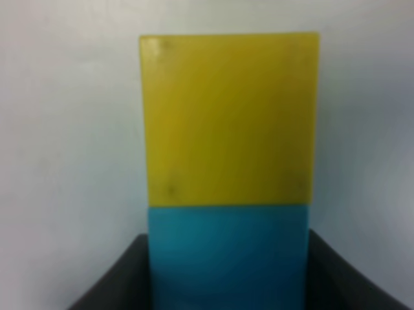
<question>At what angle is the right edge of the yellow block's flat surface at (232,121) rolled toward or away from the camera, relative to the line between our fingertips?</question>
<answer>0°</answer>
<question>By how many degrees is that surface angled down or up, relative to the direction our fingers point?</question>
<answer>up by 10°</answer>
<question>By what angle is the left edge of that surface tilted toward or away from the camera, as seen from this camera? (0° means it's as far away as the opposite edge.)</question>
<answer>toward the camera by 4°</answer>
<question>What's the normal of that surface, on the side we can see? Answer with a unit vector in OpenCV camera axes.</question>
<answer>[0.00, 0.21, -0.98]</answer>
